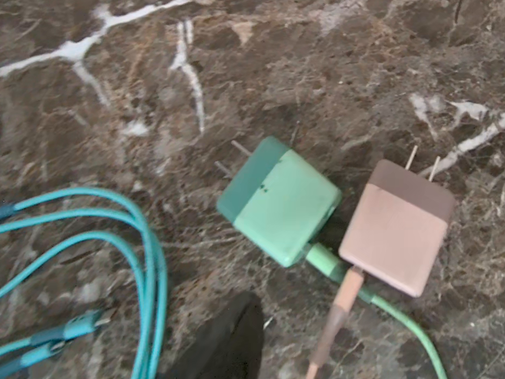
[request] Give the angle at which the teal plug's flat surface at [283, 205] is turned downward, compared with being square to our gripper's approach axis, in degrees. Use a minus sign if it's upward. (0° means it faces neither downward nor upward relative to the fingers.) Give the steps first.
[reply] Normal (right, down, forward): x=-0.31, y=-0.01, z=-0.95
Fingers: x=0.27, y=-0.63, z=0.73
Result: -40
